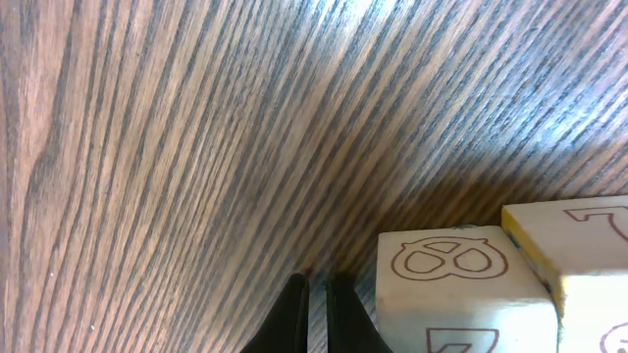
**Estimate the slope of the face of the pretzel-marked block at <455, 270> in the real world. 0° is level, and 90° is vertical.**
89 deg.

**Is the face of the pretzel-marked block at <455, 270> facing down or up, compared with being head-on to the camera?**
Up.

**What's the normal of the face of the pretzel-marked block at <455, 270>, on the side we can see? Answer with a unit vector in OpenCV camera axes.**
[-0.18, -0.93, -0.32]

